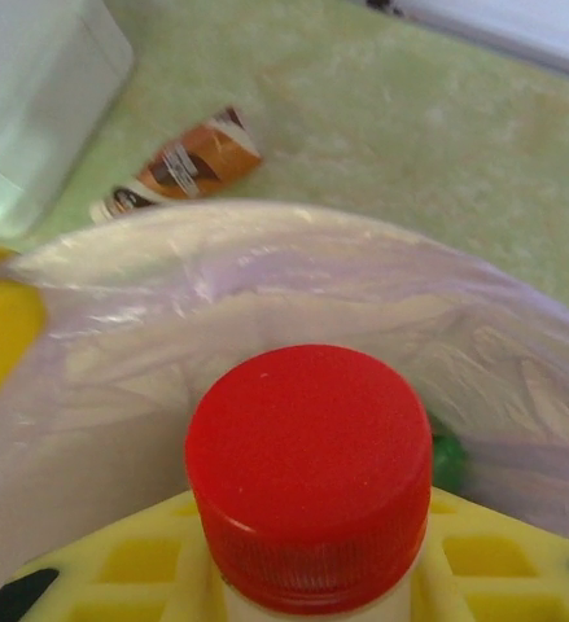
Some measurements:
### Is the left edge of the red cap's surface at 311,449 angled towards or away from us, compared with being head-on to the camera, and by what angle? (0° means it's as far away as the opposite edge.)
4 degrees away

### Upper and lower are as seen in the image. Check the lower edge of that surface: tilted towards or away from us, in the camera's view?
towards

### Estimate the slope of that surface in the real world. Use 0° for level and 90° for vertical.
37 degrees

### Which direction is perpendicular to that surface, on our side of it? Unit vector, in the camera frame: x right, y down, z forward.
(-0.09, -0.79, -0.61)

